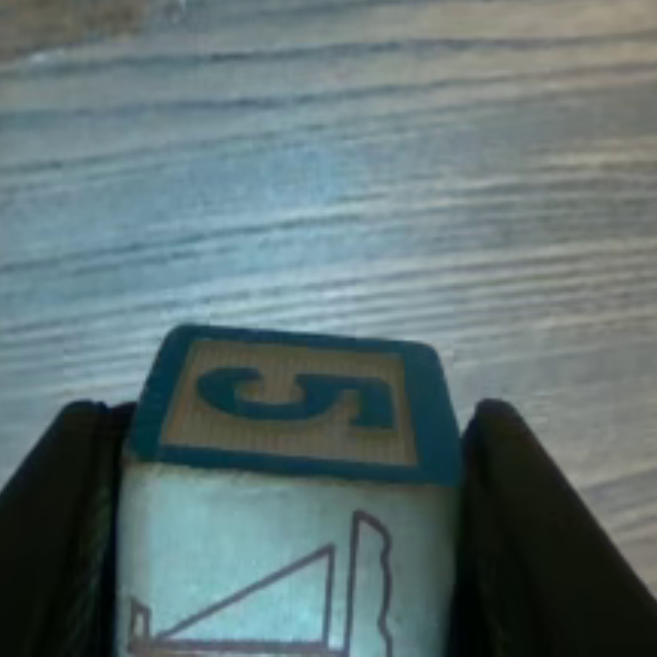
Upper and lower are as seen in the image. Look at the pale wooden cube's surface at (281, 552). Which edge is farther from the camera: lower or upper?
The lower edge.
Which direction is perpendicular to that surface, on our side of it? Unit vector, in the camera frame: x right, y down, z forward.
x=0.02, y=0.35, z=-0.94
